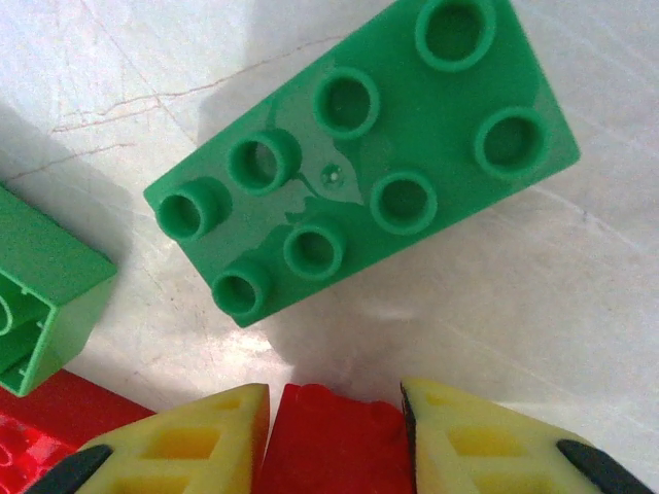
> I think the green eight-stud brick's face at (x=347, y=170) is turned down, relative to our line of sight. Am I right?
Yep.
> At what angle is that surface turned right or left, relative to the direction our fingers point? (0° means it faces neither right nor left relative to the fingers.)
Left by 13°.
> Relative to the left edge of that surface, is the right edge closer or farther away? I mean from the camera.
Closer.
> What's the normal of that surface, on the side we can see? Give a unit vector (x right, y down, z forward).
x=-0.22, y=0.33, z=-0.92
